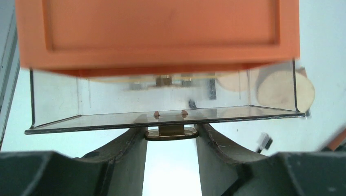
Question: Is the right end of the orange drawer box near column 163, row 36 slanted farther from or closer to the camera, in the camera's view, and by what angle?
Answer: 7° farther

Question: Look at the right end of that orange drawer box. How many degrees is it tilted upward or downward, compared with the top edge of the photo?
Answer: 2° up

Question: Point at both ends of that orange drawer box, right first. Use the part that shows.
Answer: column 304, row 31 and column 13, row 42

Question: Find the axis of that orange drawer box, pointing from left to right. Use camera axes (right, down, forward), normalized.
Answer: x=0.99, y=-0.08, z=0.10

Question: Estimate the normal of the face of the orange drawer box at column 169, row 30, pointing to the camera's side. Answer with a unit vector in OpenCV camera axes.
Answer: x=0.10, y=0.02, z=-1.00

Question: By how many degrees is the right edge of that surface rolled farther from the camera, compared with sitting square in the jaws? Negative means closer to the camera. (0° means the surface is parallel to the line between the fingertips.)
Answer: 6

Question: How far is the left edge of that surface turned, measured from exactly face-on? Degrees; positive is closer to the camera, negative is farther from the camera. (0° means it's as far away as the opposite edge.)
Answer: 5

